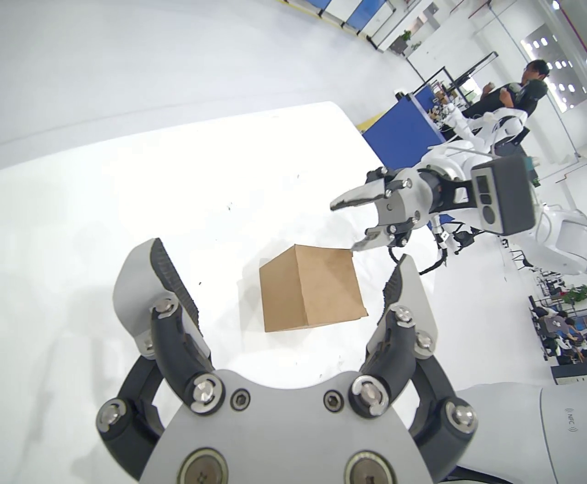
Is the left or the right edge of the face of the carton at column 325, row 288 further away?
The right edge
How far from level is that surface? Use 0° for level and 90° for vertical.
6 degrees
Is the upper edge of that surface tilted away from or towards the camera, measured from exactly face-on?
Away from the camera
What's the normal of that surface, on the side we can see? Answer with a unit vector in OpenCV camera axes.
x=0.51, y=-0.41, z=-0.75
